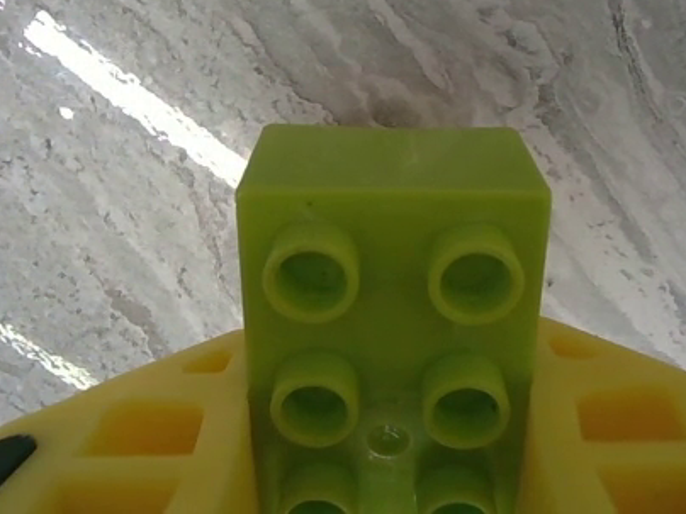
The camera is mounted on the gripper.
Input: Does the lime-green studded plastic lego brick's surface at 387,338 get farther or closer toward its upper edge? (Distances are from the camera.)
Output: Closer.
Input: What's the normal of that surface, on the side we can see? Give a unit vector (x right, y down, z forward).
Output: x=-0.04, y=0.44, z=-0.90
